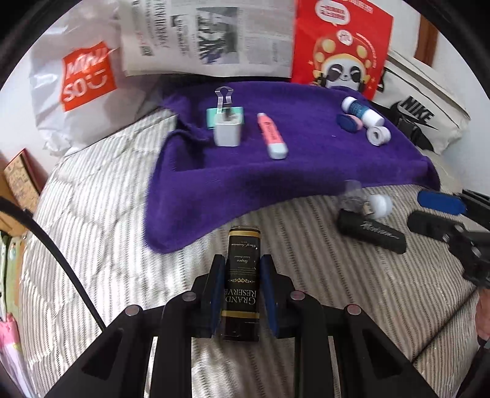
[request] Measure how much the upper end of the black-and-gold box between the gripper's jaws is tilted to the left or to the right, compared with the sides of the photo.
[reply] Right by 3°.
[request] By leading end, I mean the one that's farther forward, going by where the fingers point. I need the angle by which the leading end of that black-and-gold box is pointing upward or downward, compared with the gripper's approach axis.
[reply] Up by 47°.
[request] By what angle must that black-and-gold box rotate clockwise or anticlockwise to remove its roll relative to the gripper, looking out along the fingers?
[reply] Turn it anticlockwise by 4°.
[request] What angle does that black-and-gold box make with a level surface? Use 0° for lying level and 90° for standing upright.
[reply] 5°.
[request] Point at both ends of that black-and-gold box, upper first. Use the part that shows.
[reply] (245, 226) and (239, 341)
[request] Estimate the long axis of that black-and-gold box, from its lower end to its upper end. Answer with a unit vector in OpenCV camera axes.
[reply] [0.04, -0.85, 0.53]
